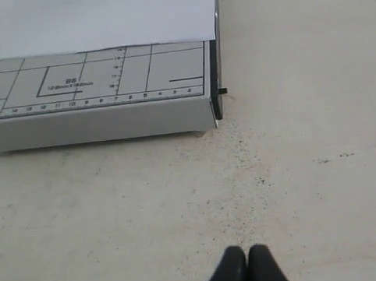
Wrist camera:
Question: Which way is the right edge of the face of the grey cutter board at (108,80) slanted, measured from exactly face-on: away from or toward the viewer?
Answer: Toward

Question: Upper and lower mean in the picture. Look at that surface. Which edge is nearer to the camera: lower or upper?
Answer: Lower

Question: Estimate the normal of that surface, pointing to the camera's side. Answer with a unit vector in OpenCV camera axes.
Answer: [-0.23, -0.63, -0.74]

